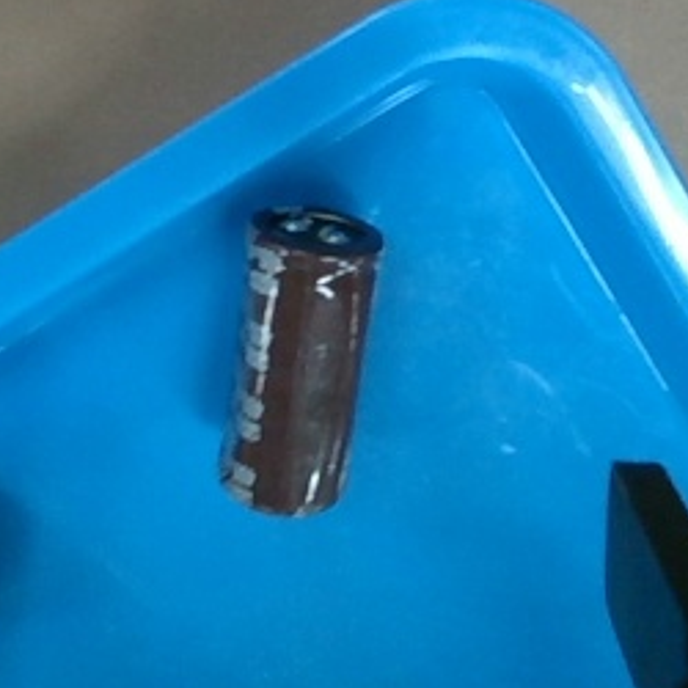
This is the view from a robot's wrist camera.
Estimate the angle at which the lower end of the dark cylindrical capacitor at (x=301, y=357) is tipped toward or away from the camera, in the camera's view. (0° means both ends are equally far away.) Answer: away from the camera by 25 degrees
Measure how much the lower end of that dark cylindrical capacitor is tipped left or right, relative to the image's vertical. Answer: left by 8 degrees
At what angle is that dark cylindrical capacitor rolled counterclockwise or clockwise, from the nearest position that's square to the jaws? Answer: clockwise by 9 degrees
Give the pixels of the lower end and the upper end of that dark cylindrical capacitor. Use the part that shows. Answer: (x=280, y=514) and (x=321, y=209)
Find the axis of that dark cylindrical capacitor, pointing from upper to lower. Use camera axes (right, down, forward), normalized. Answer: x=-0.13, y=0.91, z=0.40
